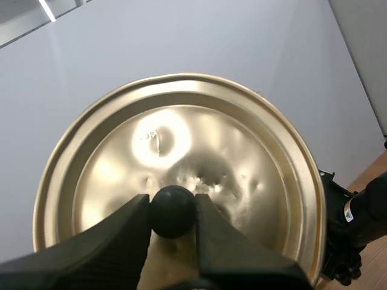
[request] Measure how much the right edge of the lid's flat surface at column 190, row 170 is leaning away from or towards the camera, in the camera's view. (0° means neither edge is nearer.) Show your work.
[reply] Normal (right, down, forward): (-0.08, -0.16, -0.98)
Result: towards by 5 degrees
